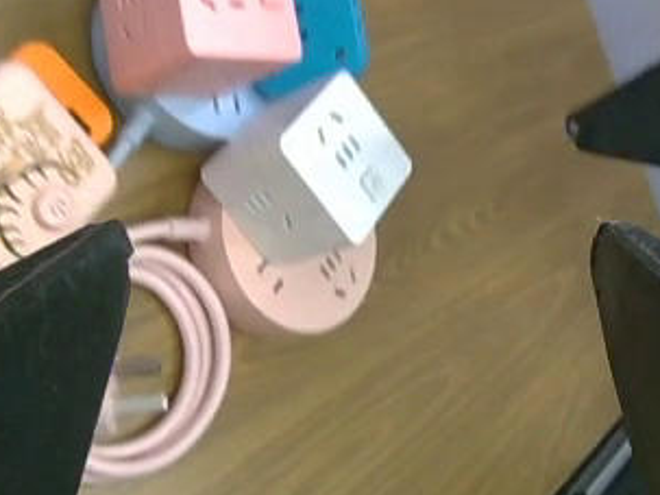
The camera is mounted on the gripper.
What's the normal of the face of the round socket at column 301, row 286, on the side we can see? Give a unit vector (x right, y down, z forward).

(0.66, -0.16, -0.73)

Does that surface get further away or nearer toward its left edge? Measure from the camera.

Nearer

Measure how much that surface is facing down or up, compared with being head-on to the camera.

Up by 9°

